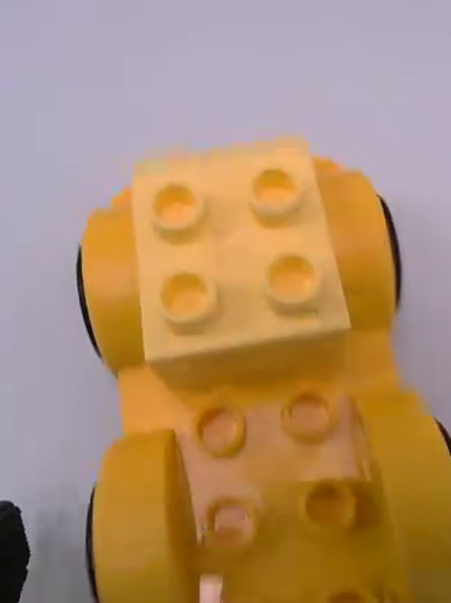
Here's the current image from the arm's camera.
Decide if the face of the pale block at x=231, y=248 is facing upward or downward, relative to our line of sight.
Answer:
up
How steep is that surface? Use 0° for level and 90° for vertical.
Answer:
3 degrees
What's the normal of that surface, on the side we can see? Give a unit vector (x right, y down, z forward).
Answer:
[-0.08, -0.37, -0.93]
